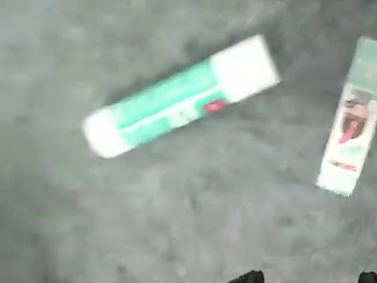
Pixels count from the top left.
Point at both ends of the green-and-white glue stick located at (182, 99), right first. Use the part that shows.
(271, 55) and (89, 144)
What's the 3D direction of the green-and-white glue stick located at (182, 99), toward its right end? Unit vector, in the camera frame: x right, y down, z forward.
x=0.85, y=-0.42, z=-0.33
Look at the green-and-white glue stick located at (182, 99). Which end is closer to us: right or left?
the right end
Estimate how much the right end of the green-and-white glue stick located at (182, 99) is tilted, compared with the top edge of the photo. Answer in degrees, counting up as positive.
26
